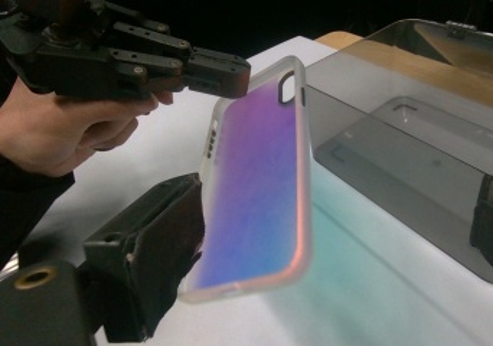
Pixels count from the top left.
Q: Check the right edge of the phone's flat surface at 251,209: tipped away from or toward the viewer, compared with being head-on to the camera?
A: Toward
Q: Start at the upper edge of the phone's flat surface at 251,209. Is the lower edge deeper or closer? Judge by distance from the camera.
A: Closer
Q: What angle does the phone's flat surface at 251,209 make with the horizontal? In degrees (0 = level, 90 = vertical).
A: 24 degrees
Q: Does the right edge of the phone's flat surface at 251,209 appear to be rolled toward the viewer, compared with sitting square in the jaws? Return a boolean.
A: True
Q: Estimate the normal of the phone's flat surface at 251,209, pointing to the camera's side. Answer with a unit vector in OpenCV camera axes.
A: (-0.63, -0.57, -0.52)
